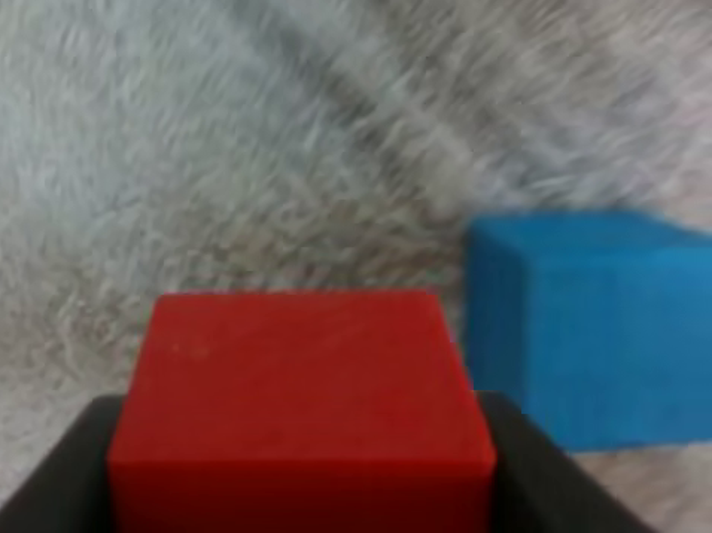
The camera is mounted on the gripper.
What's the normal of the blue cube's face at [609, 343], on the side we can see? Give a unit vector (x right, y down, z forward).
x=0.16, y=0.27, z=-0.95

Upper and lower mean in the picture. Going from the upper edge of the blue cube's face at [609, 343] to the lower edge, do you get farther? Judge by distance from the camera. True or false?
True.

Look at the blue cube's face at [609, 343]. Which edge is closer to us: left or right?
The left edge.

